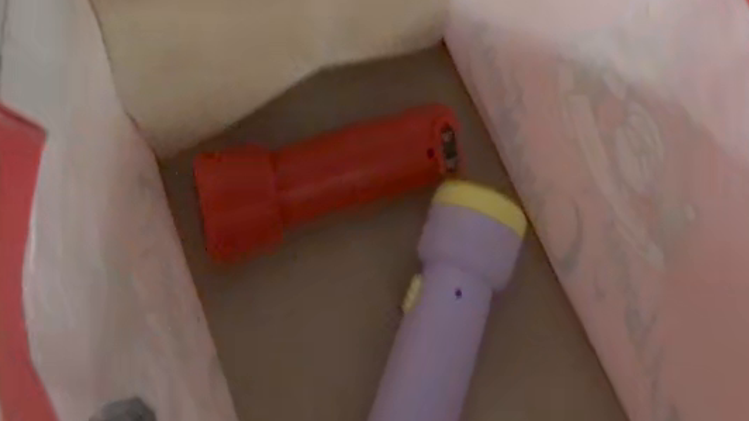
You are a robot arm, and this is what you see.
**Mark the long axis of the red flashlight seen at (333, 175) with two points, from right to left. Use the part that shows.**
(458, 131) and (199, 222)

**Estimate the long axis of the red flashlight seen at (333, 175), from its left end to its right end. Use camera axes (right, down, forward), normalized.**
[0.92, -0.30, 0.26]

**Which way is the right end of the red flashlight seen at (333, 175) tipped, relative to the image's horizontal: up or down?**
Up.

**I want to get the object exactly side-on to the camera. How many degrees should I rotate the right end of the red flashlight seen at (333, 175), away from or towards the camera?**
Turn it towards the camera by 13°.

